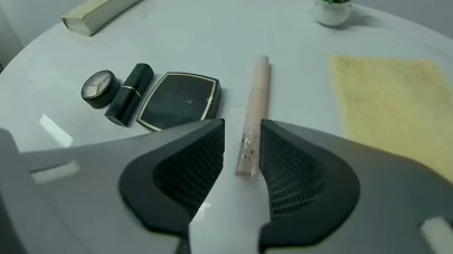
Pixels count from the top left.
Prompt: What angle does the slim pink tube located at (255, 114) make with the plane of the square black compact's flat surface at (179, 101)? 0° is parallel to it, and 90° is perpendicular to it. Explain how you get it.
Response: Ends: lower (244, 177); upper (263, 56)
Axis, upper to lower (right, down, forward): [-0.24, 0.89, -0.38]
Other normal: [-0.17, -0.40, -0.90]
Result: 1°

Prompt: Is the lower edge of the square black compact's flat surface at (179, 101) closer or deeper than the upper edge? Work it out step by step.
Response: Normal (right, down, forward): [-0.17, -0.40, -0.90]
Result: closer

